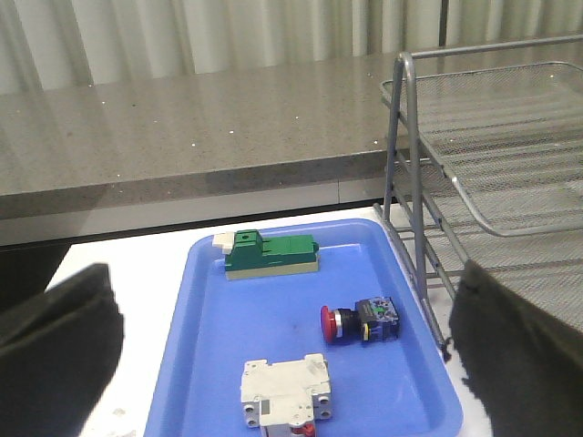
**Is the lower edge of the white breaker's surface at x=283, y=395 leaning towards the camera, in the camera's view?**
yes

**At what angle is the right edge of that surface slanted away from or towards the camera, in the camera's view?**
6 degrees towards the camera

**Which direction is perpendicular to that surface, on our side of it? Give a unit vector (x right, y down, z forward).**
x=-0.07, y=-0.84, z=-0.54

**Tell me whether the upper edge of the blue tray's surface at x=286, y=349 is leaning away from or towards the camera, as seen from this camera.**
away from the camera

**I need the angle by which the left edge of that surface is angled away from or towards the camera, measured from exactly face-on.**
8 degrees away from the camera

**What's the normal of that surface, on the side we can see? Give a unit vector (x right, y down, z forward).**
x=-0.09, y=-0.85, z=-0.53

